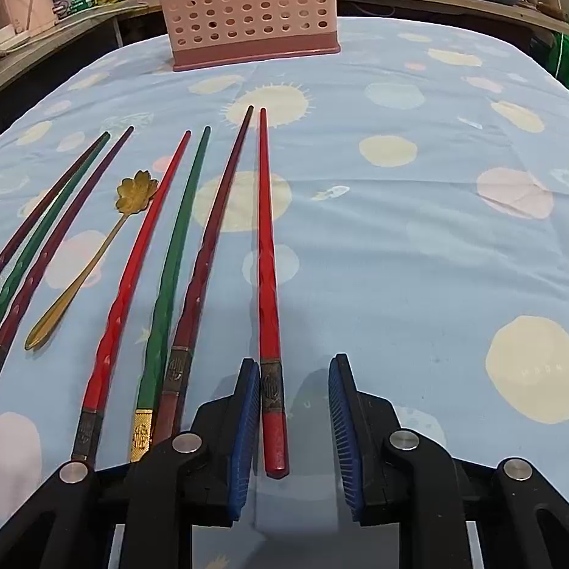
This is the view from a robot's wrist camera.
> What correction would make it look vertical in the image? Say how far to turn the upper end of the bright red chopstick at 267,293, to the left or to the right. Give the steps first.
Ends: upper 263,107; lower 276,478
Result: Turn it 2° right.
